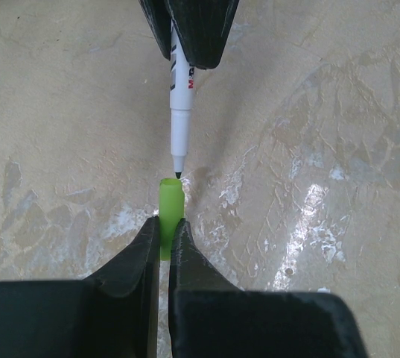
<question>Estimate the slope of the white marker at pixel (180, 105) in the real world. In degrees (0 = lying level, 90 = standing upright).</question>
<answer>41°</answer>
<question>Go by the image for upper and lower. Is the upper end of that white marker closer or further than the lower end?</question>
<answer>Closer</answer>
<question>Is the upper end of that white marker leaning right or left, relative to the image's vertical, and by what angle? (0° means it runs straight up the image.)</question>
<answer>0°</answer>
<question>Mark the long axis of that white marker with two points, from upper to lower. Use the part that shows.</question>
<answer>(180, 24) and (179, 177)</answer>
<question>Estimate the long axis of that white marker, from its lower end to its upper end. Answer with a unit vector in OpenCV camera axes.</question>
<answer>[0.04, -0.90, -0.44]</answer>
